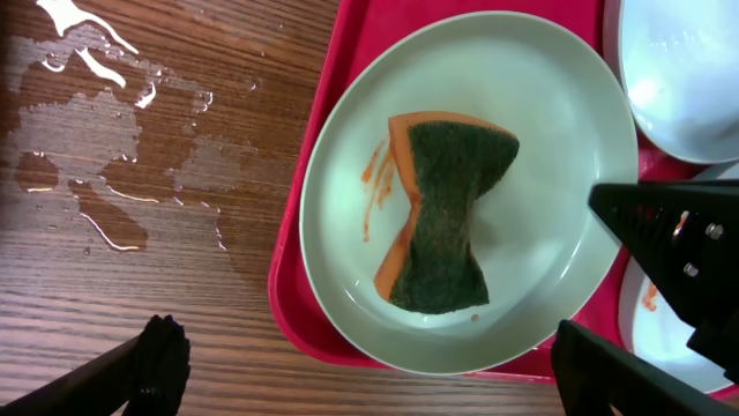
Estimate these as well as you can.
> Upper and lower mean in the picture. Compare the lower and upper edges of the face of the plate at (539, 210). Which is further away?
lower
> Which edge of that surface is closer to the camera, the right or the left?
left
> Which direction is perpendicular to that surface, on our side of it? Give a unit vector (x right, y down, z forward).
(0.25, 0.27, -0.93)
